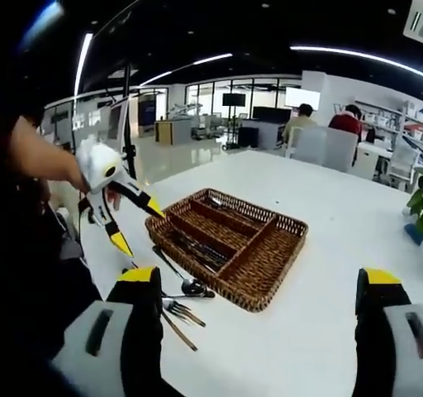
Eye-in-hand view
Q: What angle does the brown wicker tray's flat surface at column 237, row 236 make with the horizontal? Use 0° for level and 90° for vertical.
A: 2 degrees
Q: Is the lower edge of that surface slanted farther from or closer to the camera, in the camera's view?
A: closer
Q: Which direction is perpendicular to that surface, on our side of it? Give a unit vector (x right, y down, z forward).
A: (-0.06, -0.86, -0.51)
